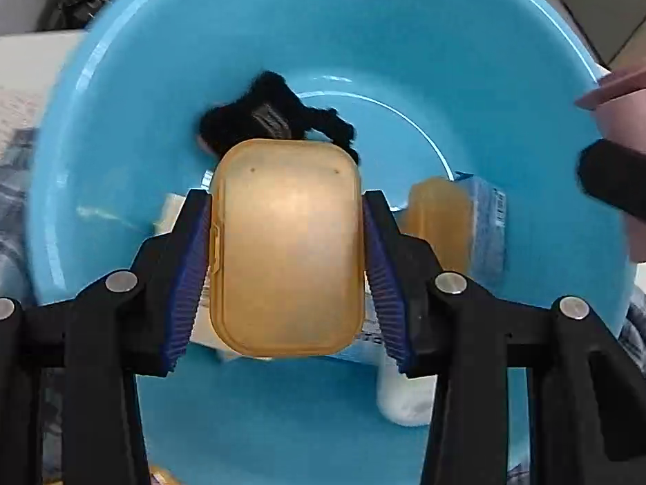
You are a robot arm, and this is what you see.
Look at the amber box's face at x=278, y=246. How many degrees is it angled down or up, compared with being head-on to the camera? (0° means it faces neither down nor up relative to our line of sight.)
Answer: 0°.
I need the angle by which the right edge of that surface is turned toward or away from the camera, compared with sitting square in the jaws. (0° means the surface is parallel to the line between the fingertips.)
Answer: Away by 7°.
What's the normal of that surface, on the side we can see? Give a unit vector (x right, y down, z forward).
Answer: (0.23, -0.01, -0.97)
